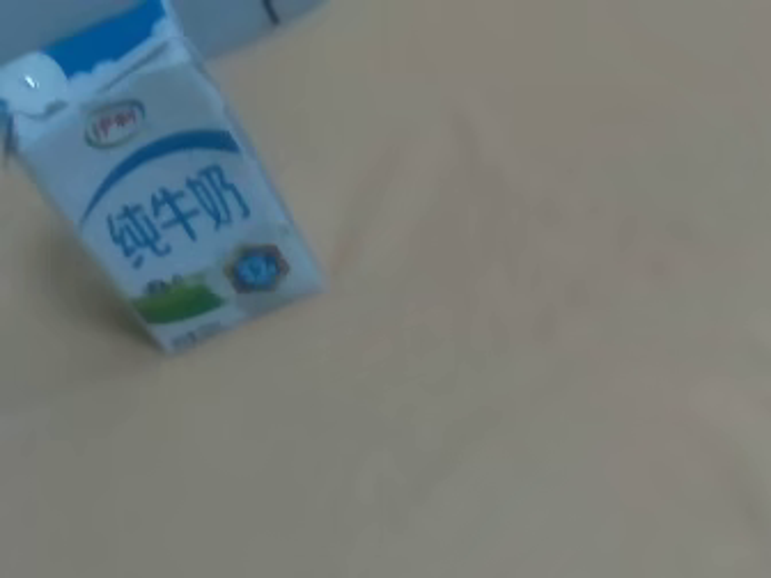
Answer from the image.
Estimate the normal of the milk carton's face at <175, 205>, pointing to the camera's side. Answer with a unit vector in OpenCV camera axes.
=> x=0.25, y=0.60, z=-0.76
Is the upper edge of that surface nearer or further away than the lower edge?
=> nearer
